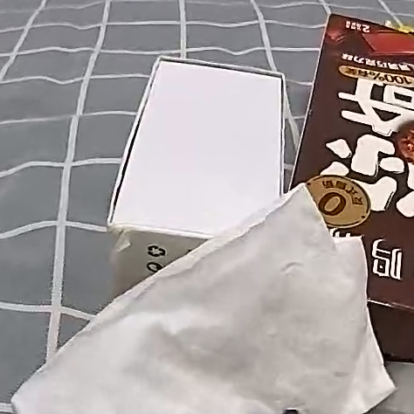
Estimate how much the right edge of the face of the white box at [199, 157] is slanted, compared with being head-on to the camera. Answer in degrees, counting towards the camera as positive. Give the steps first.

Normal (right, down, forward): [0.05, -0.66, -0.75]
Result: -3

